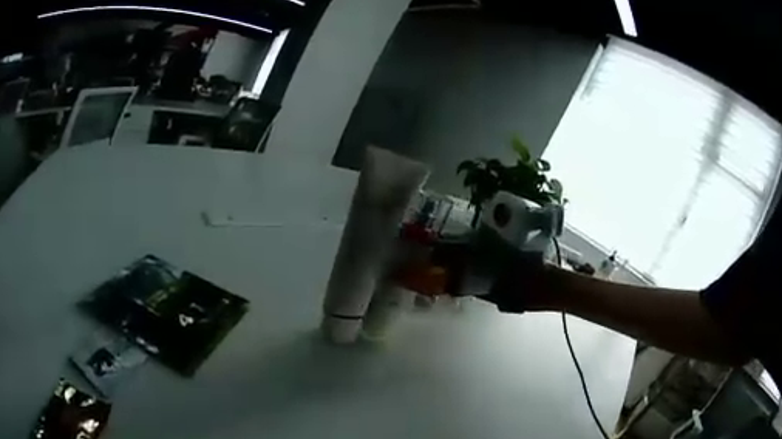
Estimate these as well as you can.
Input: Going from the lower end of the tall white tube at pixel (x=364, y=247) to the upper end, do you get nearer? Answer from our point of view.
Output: Yes.
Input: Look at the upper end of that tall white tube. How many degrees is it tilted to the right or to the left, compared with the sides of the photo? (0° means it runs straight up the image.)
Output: Right by 19 degrees.
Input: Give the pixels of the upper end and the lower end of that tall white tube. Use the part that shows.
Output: (x=398, y=155) and (x=335, y=342)
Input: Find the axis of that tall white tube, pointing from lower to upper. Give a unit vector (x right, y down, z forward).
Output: (0.34, -0.91, -0.23)
